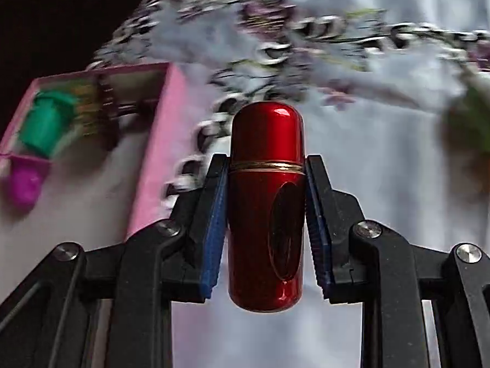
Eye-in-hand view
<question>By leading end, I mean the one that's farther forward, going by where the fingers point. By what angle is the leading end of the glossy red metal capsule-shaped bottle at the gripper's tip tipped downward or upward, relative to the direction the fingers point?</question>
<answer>up by 53°</answer>
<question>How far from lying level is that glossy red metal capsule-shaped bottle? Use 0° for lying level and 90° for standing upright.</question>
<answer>18°</answer>
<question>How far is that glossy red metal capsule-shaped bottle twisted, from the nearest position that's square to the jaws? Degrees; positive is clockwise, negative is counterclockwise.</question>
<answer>1</answer>
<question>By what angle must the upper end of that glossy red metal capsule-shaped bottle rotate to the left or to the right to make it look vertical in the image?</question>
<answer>turn it left by 1°</answer>
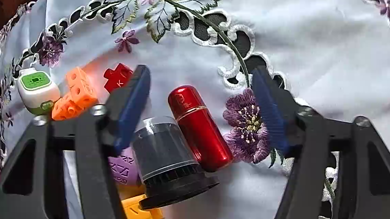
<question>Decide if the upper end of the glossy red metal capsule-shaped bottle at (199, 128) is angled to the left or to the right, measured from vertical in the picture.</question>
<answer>left</answer>
